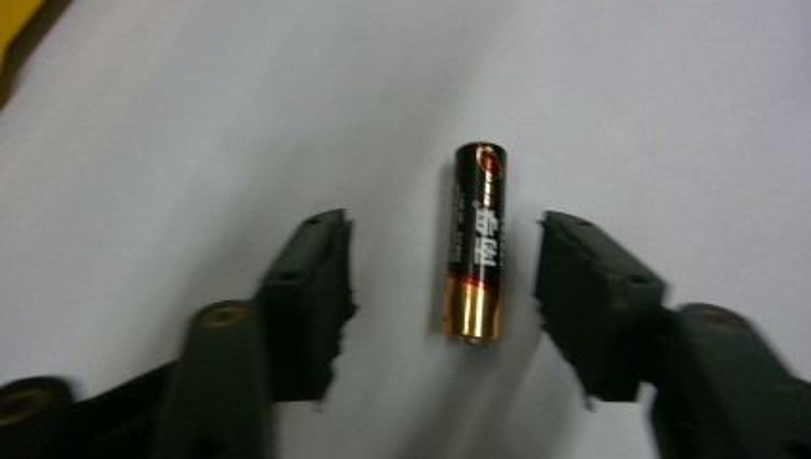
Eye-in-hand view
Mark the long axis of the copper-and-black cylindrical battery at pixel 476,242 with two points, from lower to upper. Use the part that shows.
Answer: 469,343 and 482,142
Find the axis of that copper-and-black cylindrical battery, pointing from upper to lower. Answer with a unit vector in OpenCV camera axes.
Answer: (-0.09, 0.98, -0.18)
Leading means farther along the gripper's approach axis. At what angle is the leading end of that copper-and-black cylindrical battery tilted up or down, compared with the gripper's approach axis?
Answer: 61 deg up
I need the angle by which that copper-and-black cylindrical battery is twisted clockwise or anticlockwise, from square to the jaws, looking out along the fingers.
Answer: 6 deg clockwise
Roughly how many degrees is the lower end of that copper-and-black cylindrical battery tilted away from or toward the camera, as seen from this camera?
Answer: 10 deg toward
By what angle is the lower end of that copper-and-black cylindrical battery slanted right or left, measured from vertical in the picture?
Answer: 4 deg left
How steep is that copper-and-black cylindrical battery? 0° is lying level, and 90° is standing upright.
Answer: 3 deg
